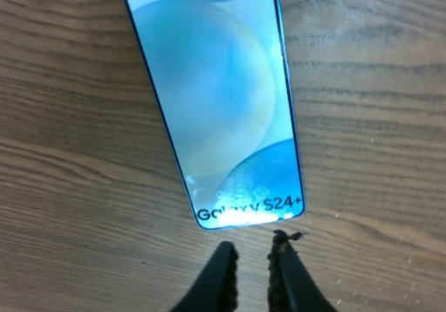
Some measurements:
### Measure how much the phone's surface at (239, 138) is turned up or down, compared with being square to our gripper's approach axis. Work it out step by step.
Normal (right, down, forward): x=-0.11, y=0.39, z=-0.92
Fingers: x=0.07, y=-0.44, z=0.90
Result: 3° up

